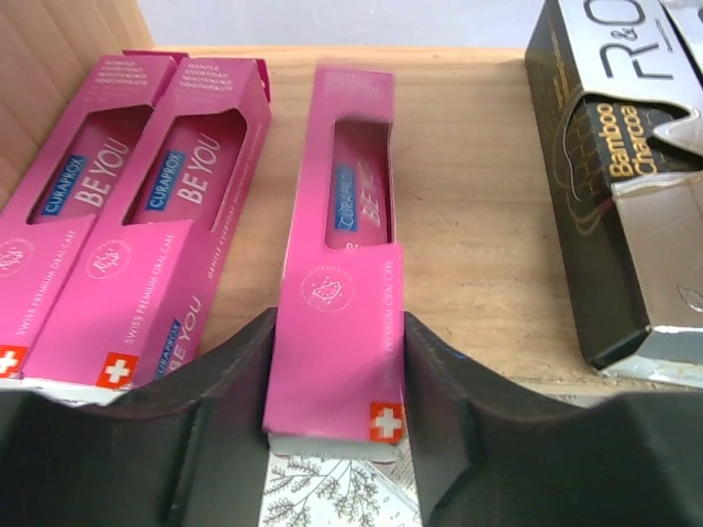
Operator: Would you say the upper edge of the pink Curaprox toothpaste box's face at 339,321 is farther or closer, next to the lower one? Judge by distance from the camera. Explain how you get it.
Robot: Normal (right, down, forward): [0.00, -0.55, -0.83]
Result: farther
